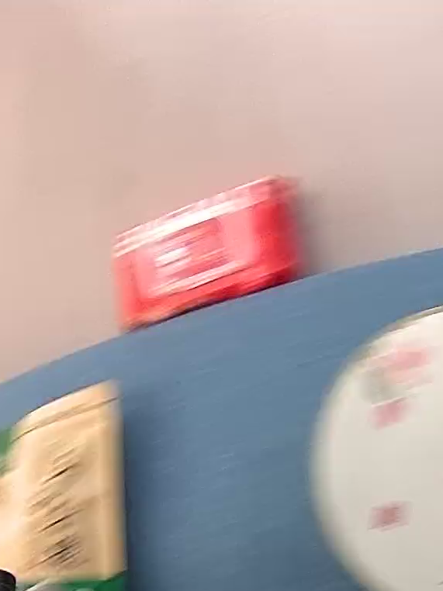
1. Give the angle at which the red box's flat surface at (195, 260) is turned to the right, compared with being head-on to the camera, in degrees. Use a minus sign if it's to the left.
-28
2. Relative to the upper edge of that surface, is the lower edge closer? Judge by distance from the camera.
Yes
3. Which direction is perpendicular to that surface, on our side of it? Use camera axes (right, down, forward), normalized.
x=-0.42, y=-0.11, z=-0.90
